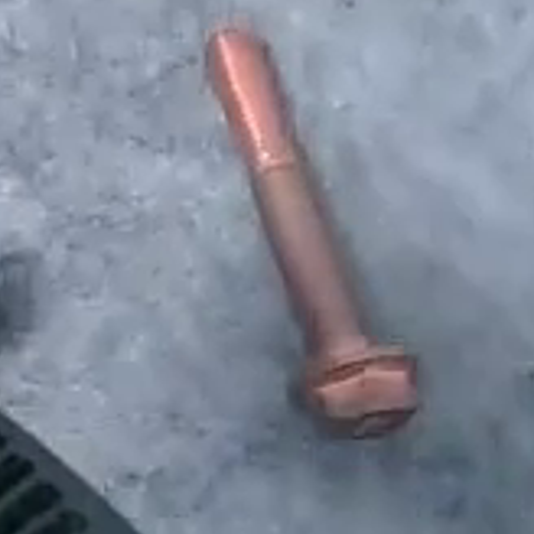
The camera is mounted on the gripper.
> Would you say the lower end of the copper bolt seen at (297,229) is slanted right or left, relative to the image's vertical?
right
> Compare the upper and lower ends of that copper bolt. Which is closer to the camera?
the lower end
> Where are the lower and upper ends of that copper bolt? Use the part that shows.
(372,438) and (226,29)
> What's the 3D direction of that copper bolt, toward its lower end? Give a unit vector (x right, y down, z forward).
x=0.27, y=0.86, z=-0.42
